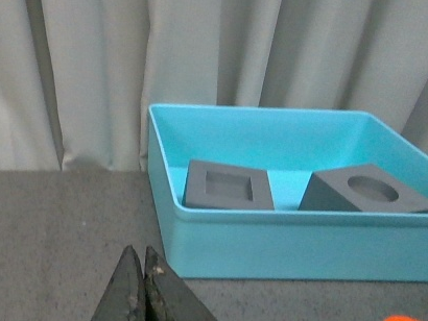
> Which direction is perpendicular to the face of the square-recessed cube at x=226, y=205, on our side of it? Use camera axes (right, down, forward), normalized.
(0.18, -0.87, -0.47)
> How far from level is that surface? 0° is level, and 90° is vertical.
2 degrees
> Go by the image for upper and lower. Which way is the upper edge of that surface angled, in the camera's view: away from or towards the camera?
away
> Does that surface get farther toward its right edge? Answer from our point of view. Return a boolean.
true
